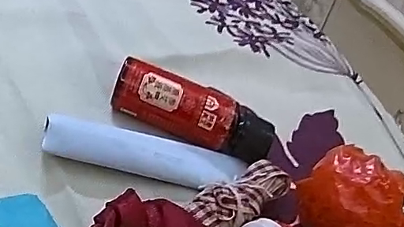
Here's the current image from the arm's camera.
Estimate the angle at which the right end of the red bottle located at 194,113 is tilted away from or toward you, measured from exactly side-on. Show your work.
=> Ends: right 270,149; left 117,79
Axis, left to right (right, down, forward): [0.91, 0.39, 0.15]
Result: Away by 8 degrees.
